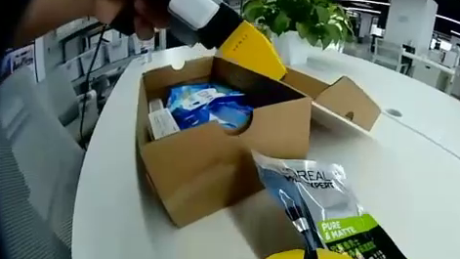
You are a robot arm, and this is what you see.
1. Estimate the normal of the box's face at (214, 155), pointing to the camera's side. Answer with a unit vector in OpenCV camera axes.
[0.41, 0.41, -0.81]
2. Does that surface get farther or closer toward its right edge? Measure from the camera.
Farther
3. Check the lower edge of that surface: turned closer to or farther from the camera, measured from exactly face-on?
Farther from the camera
